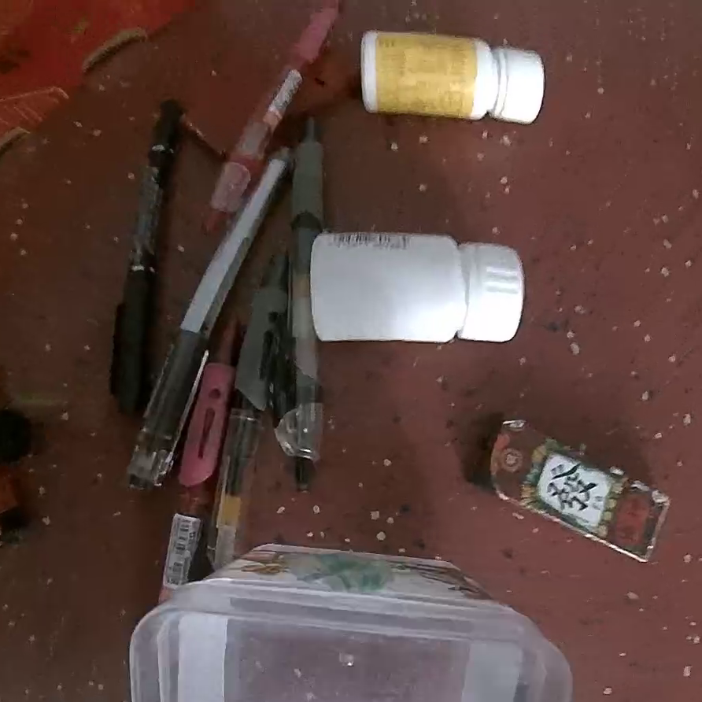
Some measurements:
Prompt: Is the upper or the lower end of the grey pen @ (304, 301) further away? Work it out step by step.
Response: Ends: upper (308, 118); lower (303, 489)
Axis, lower to upper (right, down, forward): x=0.00, y=-0.97, z=0.23
Result: upper

